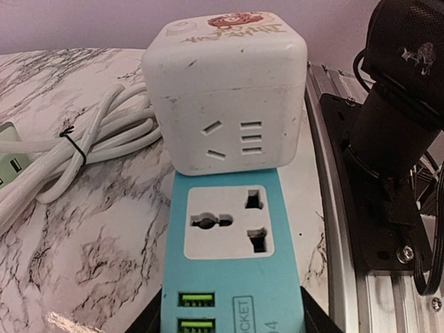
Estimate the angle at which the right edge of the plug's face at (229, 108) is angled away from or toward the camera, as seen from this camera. Away by 3°.
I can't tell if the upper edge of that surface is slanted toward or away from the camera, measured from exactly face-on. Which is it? Toward.
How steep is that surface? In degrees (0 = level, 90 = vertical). 82°.
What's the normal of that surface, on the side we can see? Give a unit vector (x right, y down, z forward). (0.03, 0.64, -0.77)
